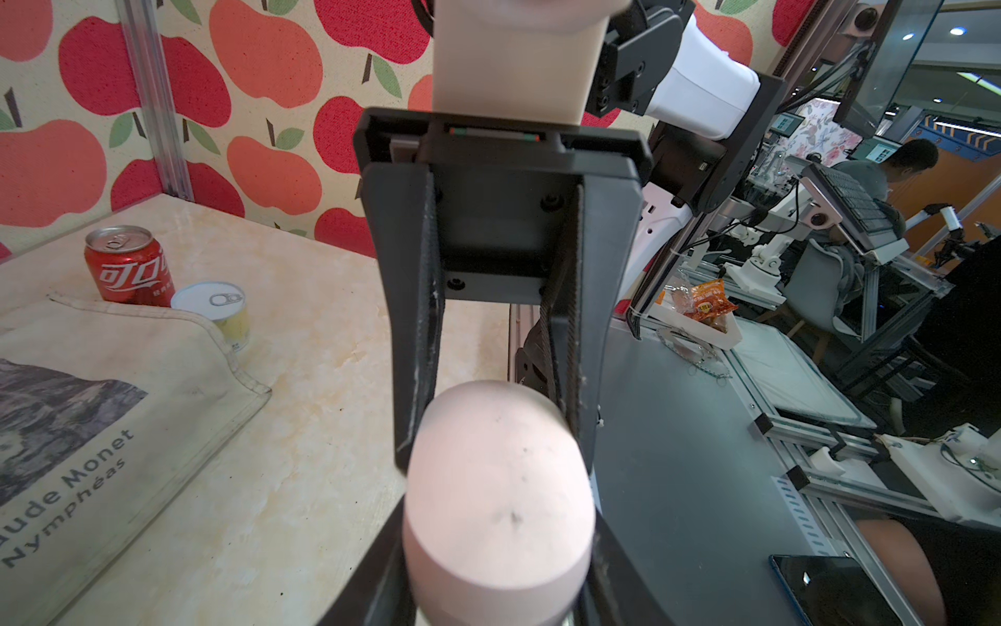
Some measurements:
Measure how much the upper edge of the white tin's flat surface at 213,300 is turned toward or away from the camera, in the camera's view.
52 deg away
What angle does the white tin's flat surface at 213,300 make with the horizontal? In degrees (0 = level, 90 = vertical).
3 deg
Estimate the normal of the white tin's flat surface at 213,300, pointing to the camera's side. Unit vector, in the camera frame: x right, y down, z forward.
x=0.34, y=-0.76, z=-0.55
